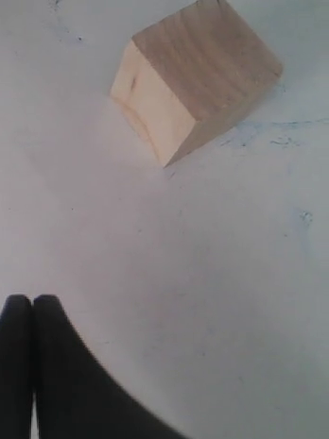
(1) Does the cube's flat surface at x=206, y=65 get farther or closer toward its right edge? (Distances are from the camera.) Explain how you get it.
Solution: Normal (right, down, forward): x=0.26, y=-0.26, z=-0.93
Result: Farther
